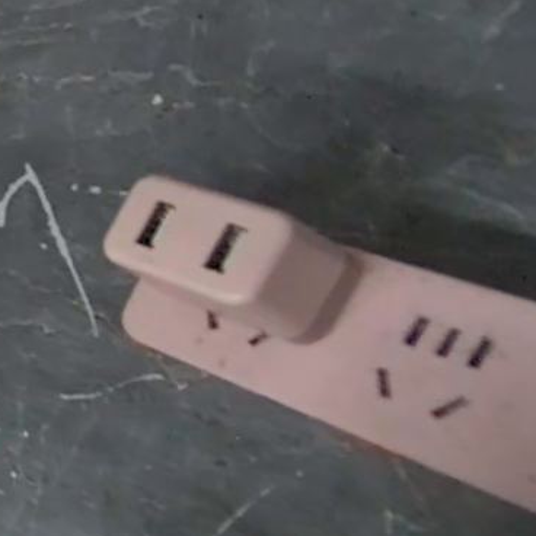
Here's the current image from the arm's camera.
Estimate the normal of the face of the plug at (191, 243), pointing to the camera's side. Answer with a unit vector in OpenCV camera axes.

x=-0.31, y=-0.26, z=-0.92

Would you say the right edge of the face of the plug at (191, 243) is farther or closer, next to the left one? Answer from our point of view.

Closer

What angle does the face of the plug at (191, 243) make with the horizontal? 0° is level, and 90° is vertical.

1 degree

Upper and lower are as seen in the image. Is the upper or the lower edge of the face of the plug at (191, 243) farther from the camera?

Upper

